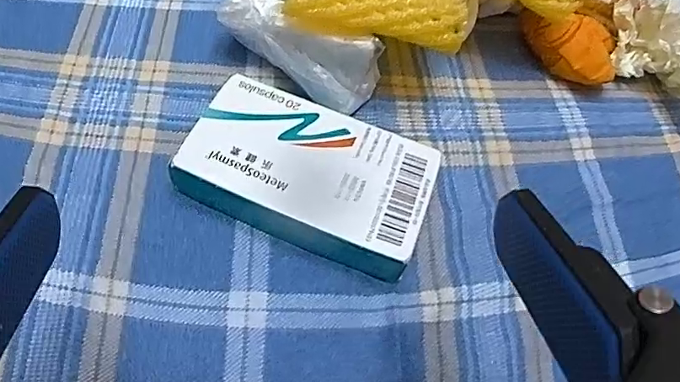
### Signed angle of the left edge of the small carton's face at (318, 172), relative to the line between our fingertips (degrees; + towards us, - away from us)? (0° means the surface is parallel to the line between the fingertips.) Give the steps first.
Normal (right, down, forward): x=0.15, y=-0.46, z=-0.88
Line between the fingertips: x=0.99, y=-0.01, z=0.13
Result: 2

